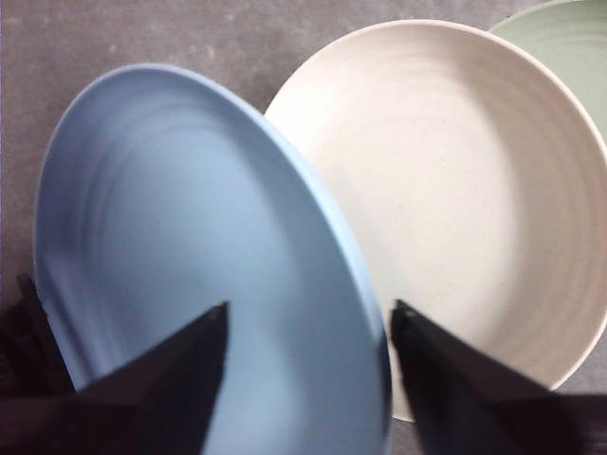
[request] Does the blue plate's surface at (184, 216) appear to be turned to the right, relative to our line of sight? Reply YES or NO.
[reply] NO
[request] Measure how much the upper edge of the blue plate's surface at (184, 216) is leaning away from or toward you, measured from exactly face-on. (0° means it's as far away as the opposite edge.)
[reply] 12° toward.
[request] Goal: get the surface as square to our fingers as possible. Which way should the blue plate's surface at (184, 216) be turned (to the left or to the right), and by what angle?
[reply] Turn it 30° right.
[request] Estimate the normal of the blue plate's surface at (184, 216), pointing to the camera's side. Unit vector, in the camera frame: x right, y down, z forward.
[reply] (-0.51, 0.16, -0.84)
